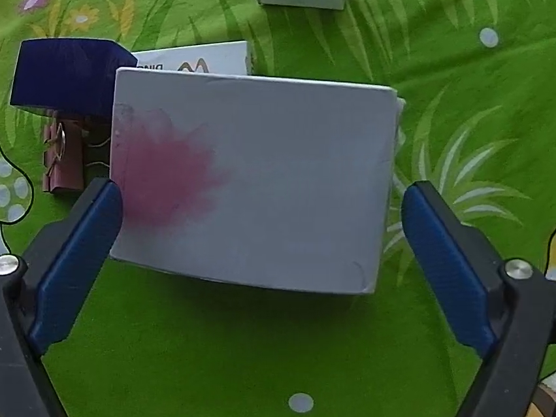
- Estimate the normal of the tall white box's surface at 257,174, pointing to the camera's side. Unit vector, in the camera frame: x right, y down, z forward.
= x=-0.09, y=0.21, z=-0.97
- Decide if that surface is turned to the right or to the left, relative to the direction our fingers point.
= Left
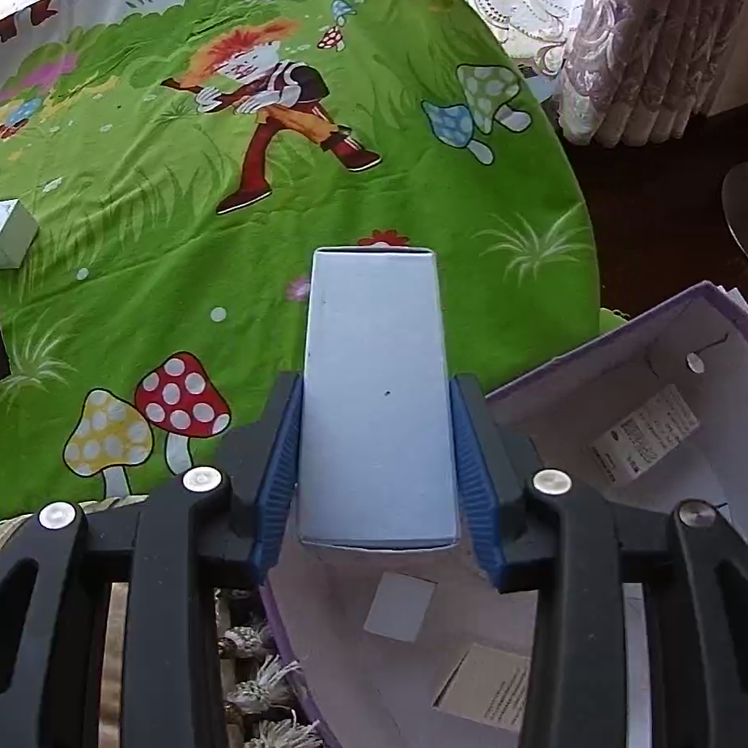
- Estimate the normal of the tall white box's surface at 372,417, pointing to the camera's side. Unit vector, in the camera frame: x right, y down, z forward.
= x=0.03, y=-0.44, z=-0.90
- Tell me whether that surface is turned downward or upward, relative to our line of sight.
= Up
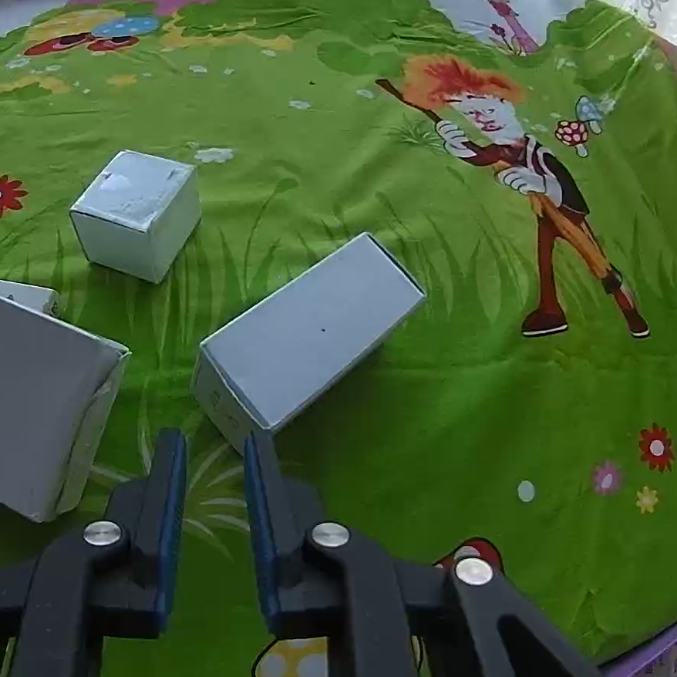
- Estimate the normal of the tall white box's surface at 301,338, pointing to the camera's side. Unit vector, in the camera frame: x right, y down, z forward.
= x=0.30, y=-0.34, z=-0.89
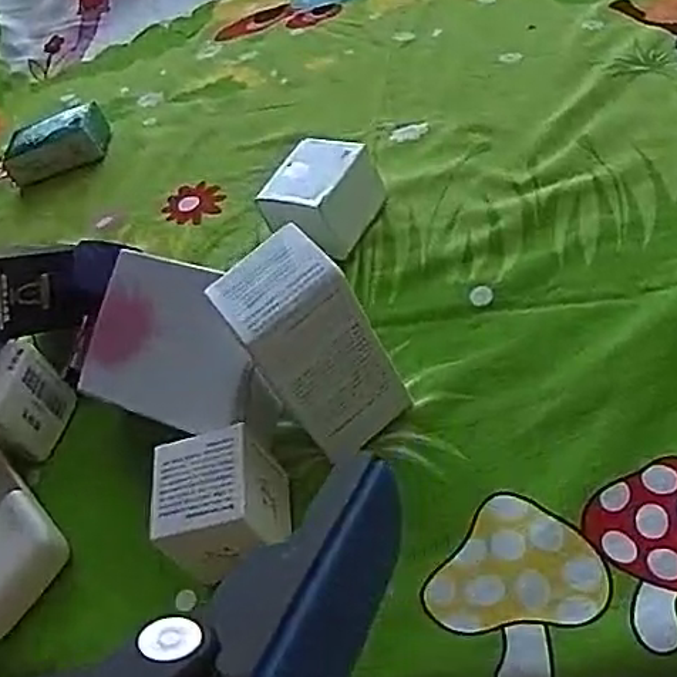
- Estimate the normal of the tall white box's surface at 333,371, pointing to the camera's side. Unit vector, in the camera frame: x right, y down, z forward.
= x=0.53, y=0.53, z=-0.66
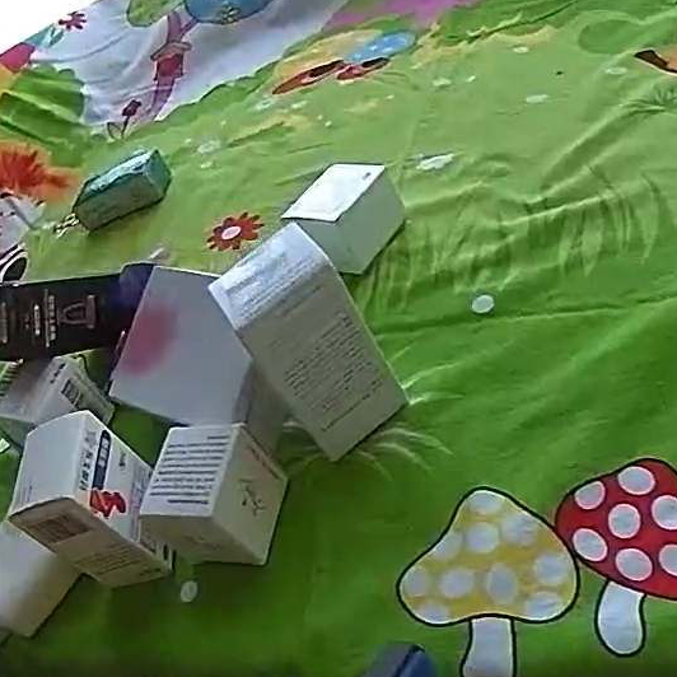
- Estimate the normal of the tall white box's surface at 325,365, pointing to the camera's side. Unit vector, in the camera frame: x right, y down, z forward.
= x=0.44, y=0.49, z=-0.75
